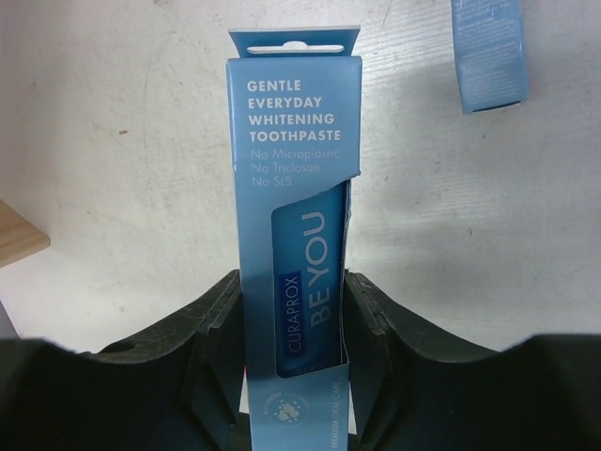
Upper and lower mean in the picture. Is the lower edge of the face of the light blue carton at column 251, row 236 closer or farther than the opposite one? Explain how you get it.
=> Normal (right, down, forward): [0.01, 0.29, -0.96]
Result: farther
